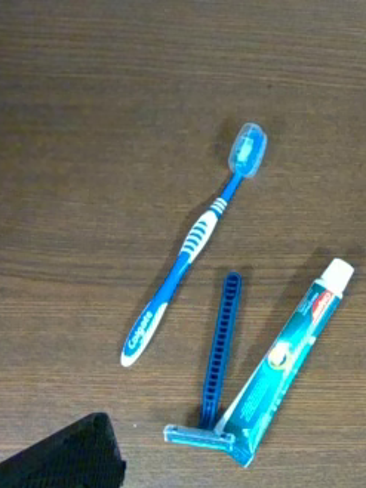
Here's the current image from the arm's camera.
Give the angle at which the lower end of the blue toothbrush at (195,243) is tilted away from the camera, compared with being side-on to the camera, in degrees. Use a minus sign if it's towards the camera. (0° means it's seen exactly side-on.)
-7
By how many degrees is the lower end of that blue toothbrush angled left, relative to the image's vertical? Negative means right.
31
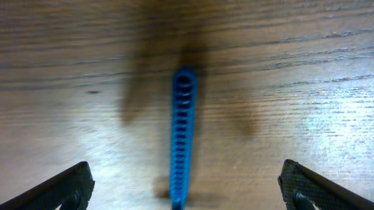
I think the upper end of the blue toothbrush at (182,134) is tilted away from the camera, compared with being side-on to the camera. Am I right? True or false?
False
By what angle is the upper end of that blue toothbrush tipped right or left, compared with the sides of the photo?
Right by 3°
